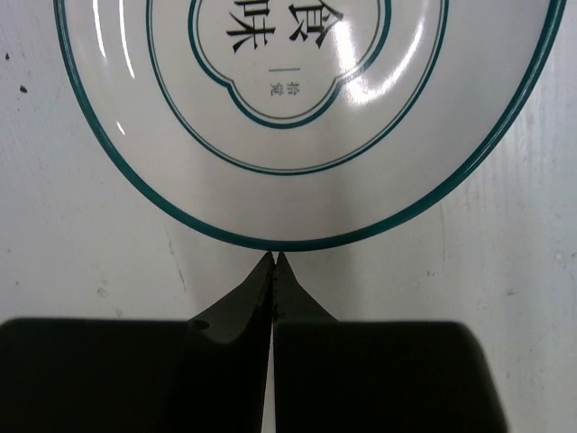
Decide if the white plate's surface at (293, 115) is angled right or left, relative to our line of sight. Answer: Left
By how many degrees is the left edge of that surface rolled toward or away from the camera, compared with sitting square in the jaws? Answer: Away by 13 degrees
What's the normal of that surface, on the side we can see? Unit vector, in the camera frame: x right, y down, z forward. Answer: (-0.22, 0.25, -0.94)
